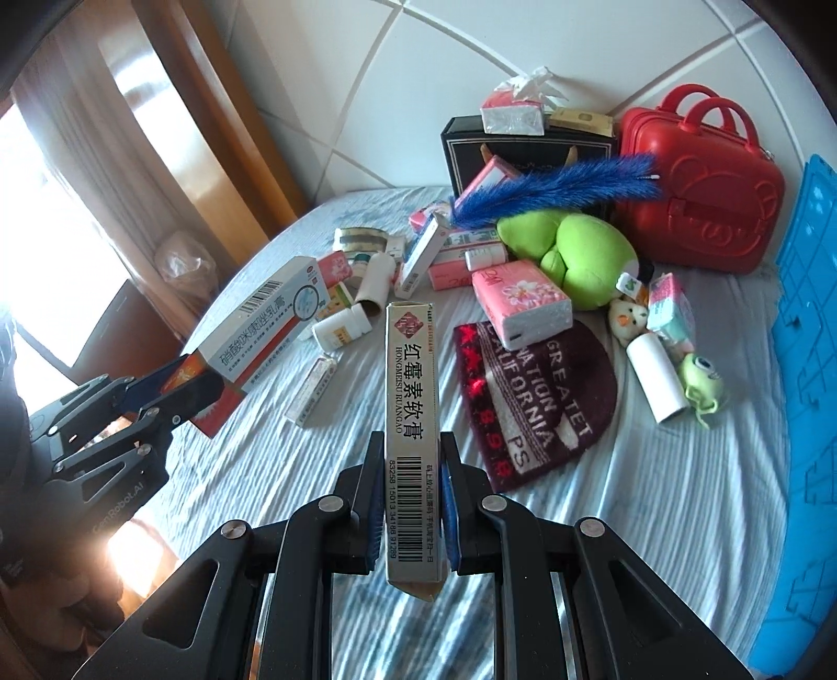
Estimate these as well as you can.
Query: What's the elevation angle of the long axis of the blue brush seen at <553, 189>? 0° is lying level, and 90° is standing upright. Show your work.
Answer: Ends: right <658, 173>; left <449, 217>
Axis, left to right (right, down, forward): (0.78, -0.06, -0.62)
Up: (-0.26, -0.57, -0.78)
Result: 19°
